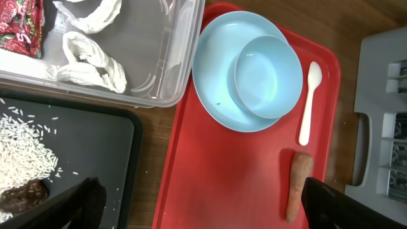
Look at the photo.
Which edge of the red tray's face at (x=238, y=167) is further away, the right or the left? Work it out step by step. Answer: Normal (right, down, forward): (0.33, 0.01, -0.94)
Result: Right.
